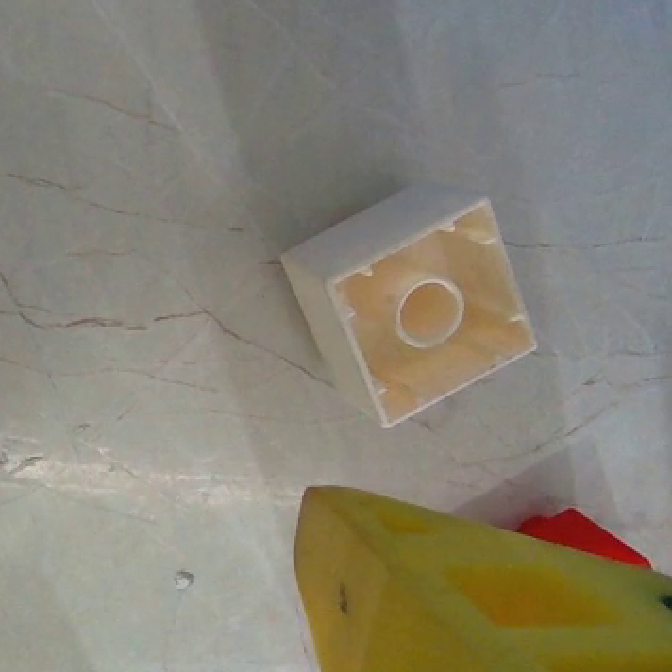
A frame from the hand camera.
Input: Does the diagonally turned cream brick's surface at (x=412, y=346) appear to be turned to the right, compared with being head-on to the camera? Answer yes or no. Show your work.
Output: Normal (right, down, forward): x=0.39, y=0.27, z=-0.88
Result: Yes
